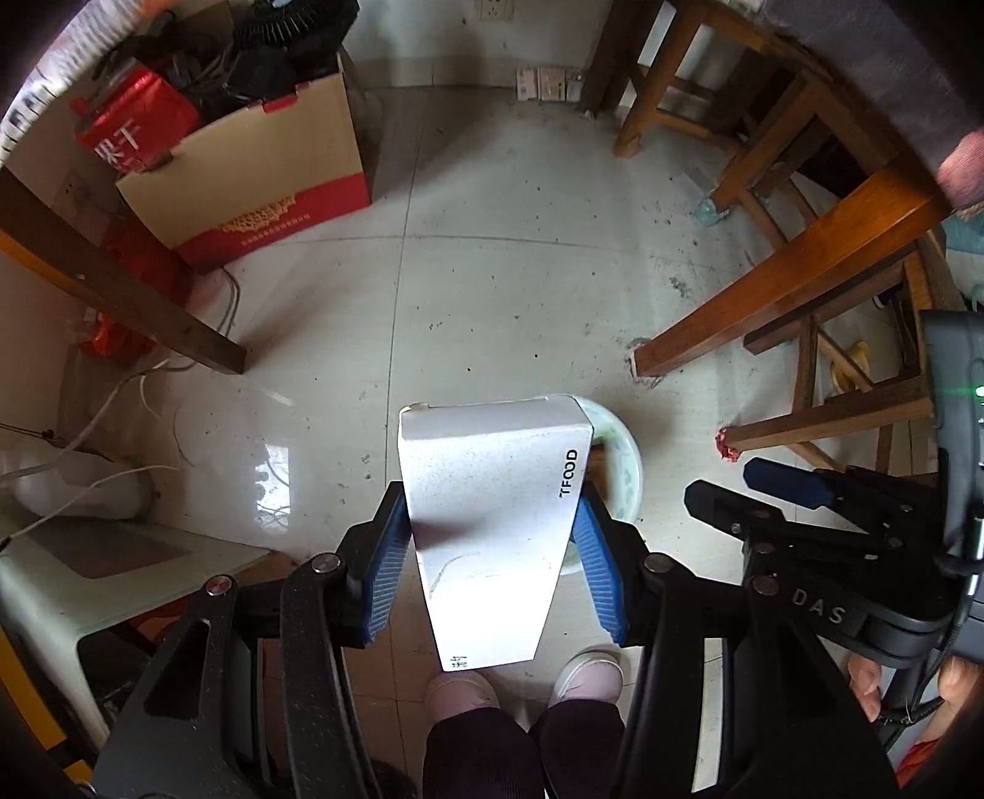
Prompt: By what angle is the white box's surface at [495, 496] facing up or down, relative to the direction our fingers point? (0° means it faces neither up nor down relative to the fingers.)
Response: 6° down.

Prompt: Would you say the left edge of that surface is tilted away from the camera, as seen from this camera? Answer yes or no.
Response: No.

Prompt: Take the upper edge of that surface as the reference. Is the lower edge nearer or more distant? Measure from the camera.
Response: More distant.

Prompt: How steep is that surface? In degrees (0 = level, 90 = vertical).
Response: 33°.

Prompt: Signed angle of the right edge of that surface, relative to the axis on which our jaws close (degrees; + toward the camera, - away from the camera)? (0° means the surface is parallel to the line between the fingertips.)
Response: -6

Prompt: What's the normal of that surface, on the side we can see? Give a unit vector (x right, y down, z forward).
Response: (0.12, 0.37, -0.92)

